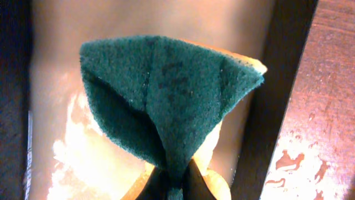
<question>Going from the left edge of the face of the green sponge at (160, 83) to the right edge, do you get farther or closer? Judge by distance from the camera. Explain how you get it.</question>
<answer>Normal (right, down, forward): [-0.08, -0.02, -1.00]
Result: Closer.</answer>
